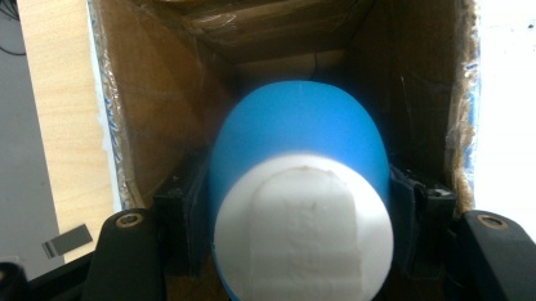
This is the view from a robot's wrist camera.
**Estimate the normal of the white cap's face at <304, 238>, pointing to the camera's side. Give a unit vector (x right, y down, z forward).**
(-0.08, -0.13, -0.99)

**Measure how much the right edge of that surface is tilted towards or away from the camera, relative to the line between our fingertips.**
towards the camera by 6 deg

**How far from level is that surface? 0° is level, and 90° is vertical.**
14 deg

